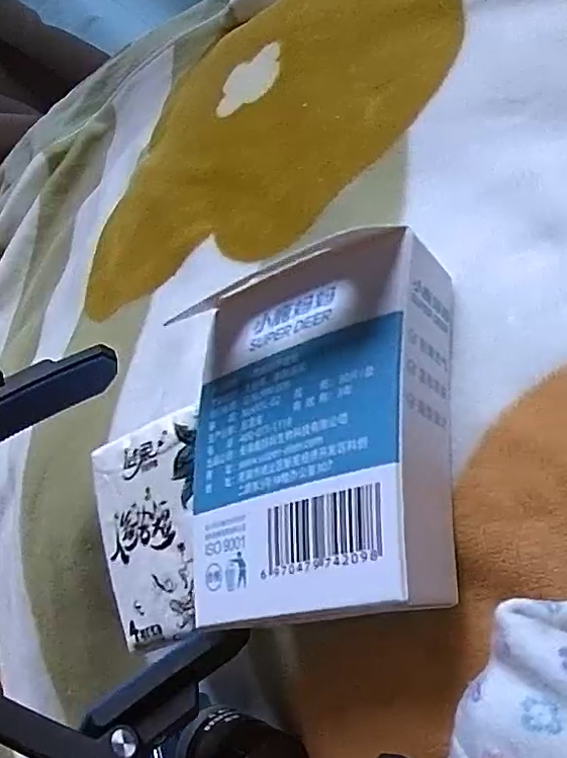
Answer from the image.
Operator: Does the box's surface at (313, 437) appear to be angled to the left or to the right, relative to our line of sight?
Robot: to the left
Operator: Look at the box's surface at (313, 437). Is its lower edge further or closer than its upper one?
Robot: closer
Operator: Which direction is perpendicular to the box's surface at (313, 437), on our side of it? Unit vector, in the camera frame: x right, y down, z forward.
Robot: [-0.65, -0.34, -0.68]
